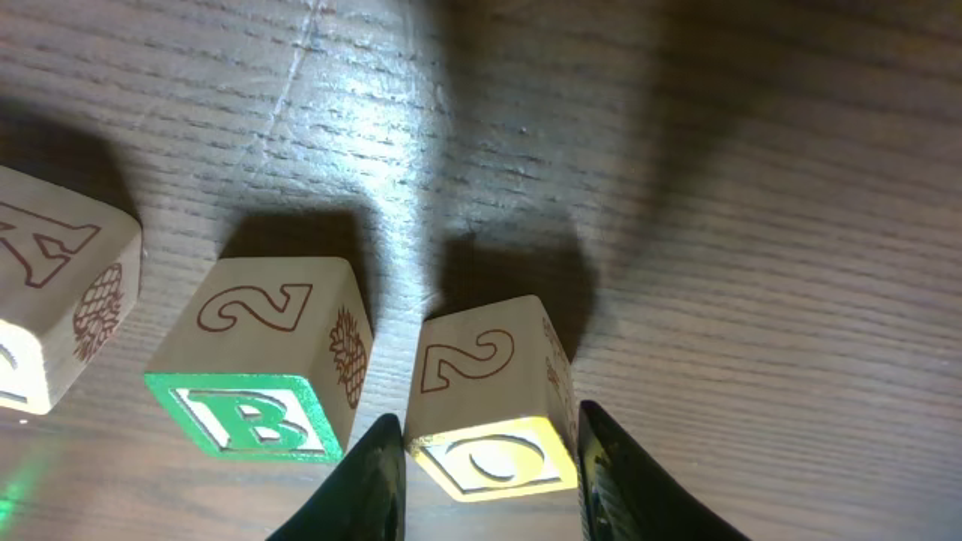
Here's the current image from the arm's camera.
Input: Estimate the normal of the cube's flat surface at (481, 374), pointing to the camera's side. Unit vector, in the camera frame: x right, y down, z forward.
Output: [-0.28, -0.75, -0.60]
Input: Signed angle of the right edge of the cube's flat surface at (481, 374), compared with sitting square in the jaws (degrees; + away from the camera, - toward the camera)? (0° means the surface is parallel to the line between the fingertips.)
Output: -17
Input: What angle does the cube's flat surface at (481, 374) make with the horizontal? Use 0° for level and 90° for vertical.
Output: 87 deg
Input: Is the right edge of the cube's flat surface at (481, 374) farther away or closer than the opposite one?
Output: closer
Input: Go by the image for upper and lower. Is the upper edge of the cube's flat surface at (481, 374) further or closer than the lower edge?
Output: further
